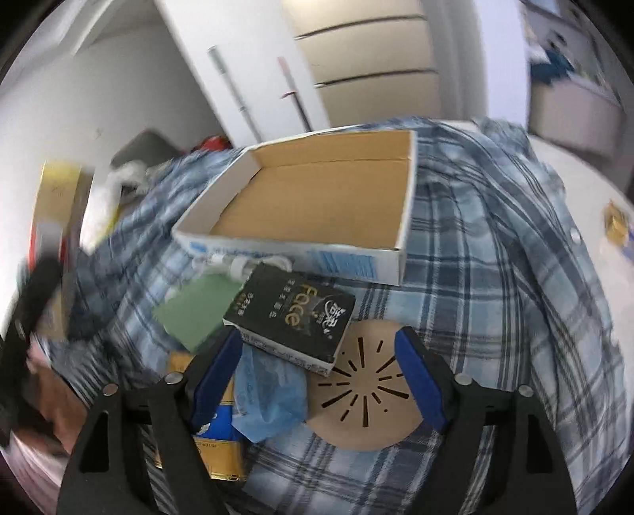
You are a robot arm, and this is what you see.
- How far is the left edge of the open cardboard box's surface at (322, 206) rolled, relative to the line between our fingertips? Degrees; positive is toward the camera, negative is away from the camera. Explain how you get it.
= Normal (right, down, forward): [-0.29, -0.61, -0.74]
Line between the fingertips: [1.00, 0.00, 0.01]
Result: -17
